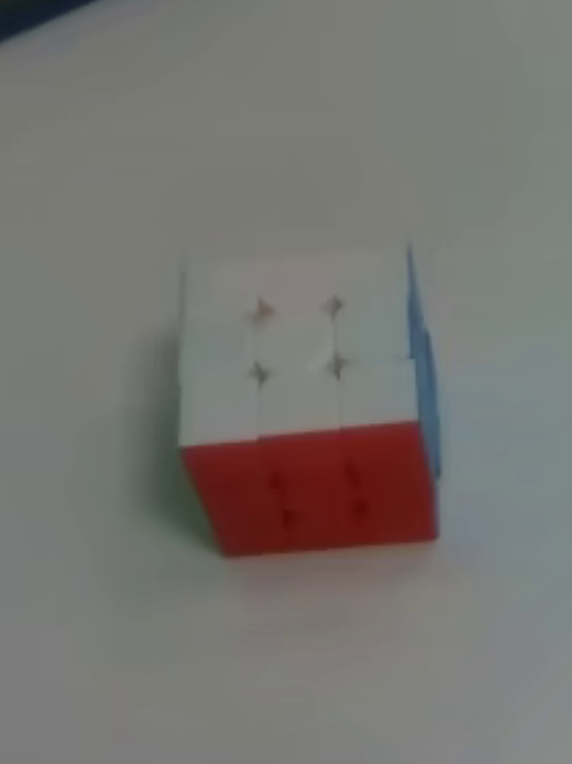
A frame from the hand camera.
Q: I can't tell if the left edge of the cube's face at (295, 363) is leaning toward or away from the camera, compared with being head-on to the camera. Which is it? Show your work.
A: Normal (right, down, forward): x=-0.19, y=-0.59, z=-0.79
Result: away
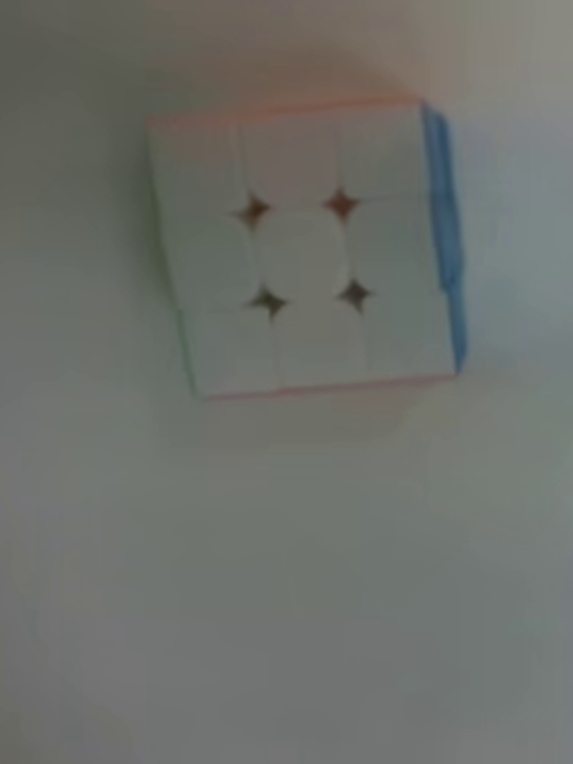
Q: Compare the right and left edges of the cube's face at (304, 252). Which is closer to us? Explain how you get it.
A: Normal (right, down, forward): x=-0.19, y=0.20, z=-0.96
Result: right
